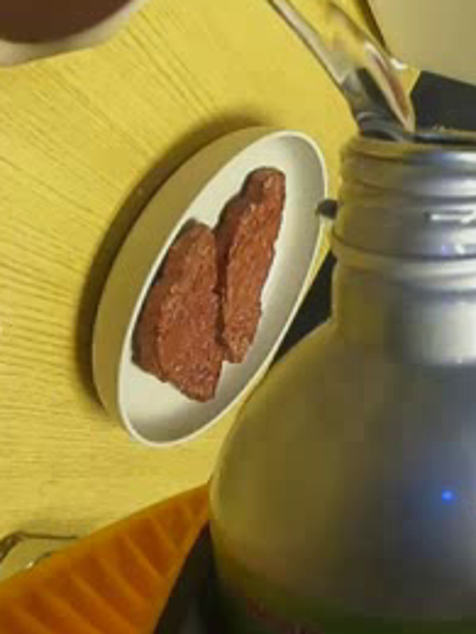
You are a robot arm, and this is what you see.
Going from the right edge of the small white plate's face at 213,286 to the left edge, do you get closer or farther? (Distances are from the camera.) Closer.
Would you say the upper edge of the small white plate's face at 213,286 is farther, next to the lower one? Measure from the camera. No.
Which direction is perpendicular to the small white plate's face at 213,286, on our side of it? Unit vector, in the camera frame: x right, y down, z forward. x=0.86, y=0.30, z=-0.41
